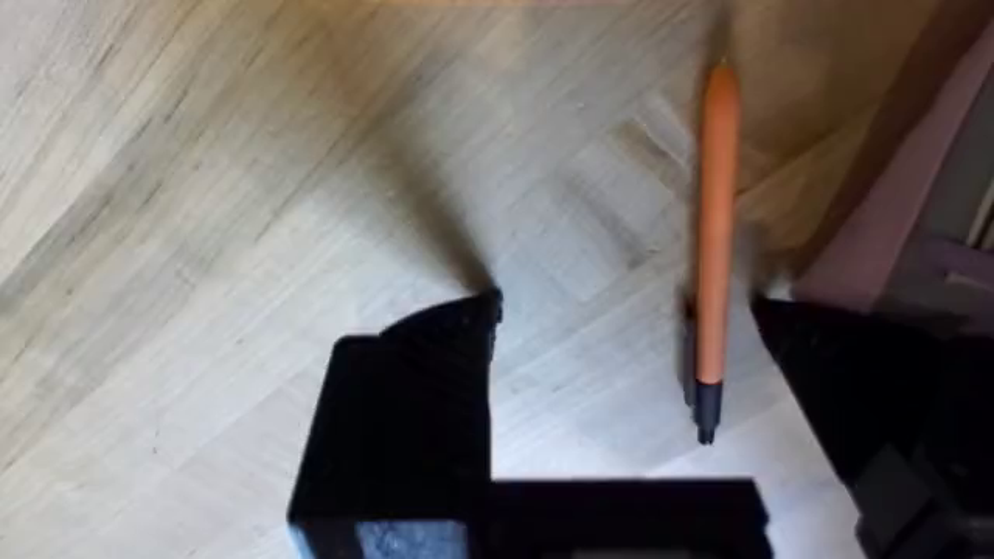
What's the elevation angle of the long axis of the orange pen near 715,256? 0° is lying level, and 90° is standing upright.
2°
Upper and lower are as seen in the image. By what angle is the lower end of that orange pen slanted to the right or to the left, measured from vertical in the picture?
Left by 3°
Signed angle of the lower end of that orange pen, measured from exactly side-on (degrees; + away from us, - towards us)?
29
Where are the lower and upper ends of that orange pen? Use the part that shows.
706,443 and 723,61
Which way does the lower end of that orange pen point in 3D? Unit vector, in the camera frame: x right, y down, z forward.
x=0.14, y=0.88, z=0.46
